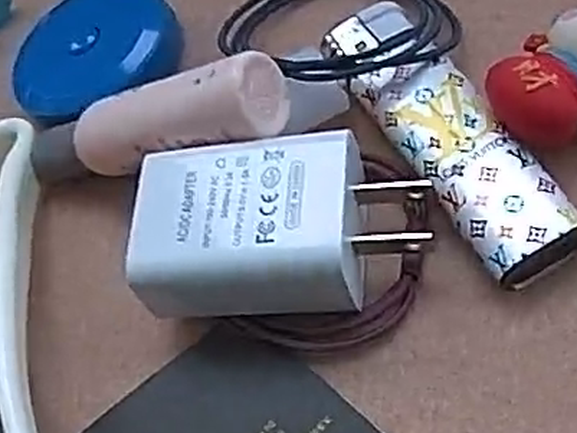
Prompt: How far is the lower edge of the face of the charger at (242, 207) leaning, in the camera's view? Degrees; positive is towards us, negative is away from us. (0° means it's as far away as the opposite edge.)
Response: 32

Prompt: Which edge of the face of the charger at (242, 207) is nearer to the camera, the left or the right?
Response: The right edge.

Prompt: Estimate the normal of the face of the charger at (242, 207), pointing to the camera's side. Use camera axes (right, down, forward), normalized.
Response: (-0.27, -0.50, -0.82)

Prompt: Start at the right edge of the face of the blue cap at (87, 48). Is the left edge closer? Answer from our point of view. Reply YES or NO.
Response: NO

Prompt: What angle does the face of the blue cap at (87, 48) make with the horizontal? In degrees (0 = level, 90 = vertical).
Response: 0°.

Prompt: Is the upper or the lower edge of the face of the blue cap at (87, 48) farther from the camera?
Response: The upper edge.

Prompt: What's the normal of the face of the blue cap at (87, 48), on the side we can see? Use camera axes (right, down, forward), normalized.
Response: (-0.33, -0.48, -0.81)

